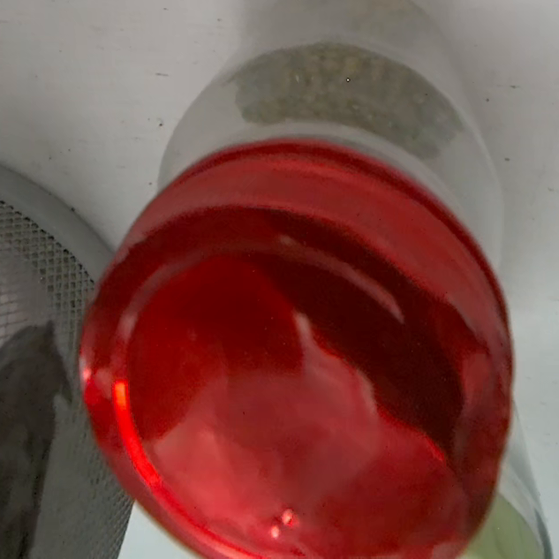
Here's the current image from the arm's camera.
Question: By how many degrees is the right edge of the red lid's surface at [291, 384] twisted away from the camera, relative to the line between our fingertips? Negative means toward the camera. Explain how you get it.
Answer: Normal (right, down, forward): [-0.18, 0.54, -0.82]
Line between the fingertips: [1.00, 0.02, -0.06]
Result: -7

